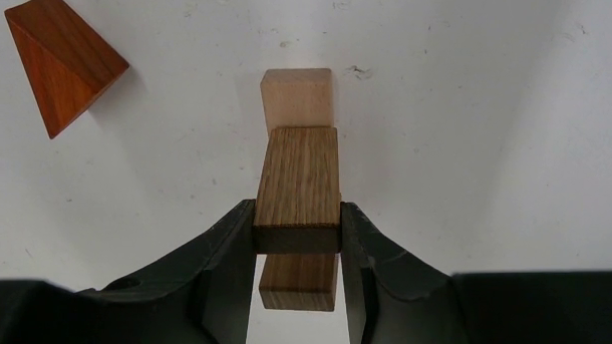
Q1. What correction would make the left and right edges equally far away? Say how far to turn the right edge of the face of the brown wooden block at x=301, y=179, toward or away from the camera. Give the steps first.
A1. Normal (right, down, forward): [-0.05, -0.77, -0.64]
Result: Turn it 5° away from the camera

